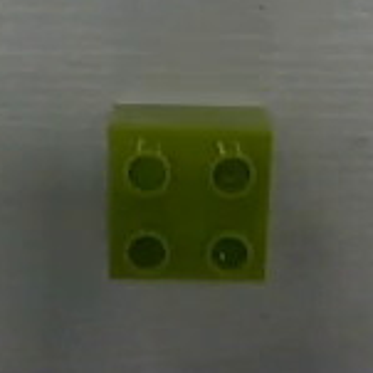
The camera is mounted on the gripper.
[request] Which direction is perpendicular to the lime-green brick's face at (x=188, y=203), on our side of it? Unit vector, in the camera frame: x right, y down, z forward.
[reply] [0.03, 0.29, -0.96]
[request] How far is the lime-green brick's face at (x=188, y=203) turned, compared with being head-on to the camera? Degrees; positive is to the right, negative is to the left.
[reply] 2
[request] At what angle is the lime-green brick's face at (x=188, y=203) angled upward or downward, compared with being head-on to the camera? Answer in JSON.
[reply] {"direction": "down", "degrees": 18}
